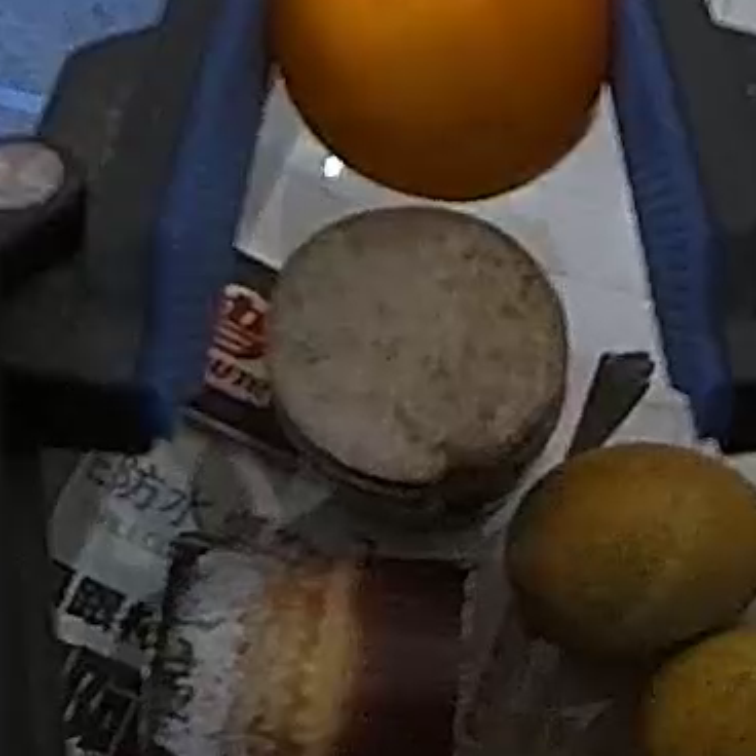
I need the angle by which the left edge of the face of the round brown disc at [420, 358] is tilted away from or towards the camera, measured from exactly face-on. Towards the camera by 5°.
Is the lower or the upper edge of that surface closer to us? The lower edge.
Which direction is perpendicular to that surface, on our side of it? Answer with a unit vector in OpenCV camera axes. (0.05, -0.26, -0.96)
